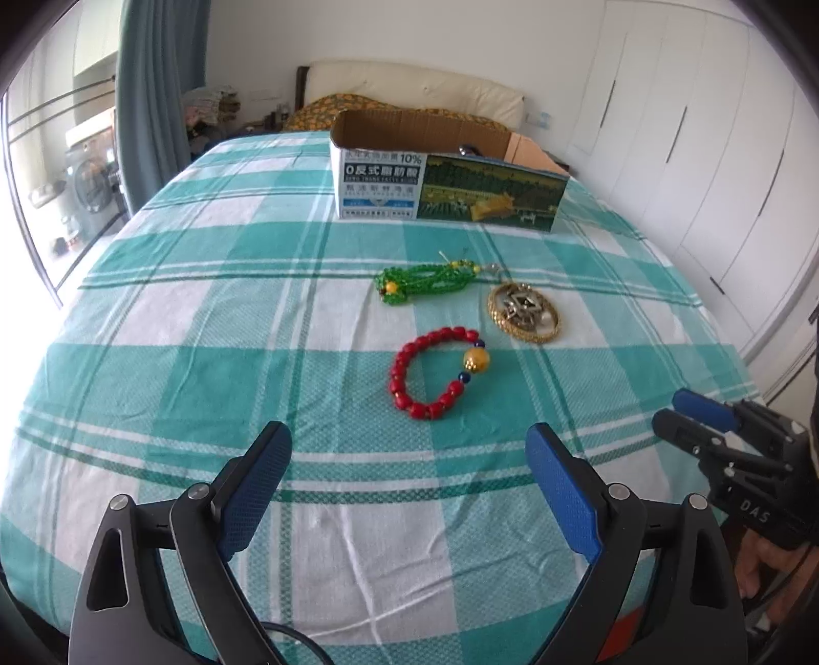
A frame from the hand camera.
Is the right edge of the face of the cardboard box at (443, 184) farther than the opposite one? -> Yes.
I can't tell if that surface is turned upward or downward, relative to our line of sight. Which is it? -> Down.
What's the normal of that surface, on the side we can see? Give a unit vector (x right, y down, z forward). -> x=0.16, y=0.76, z=-0.63
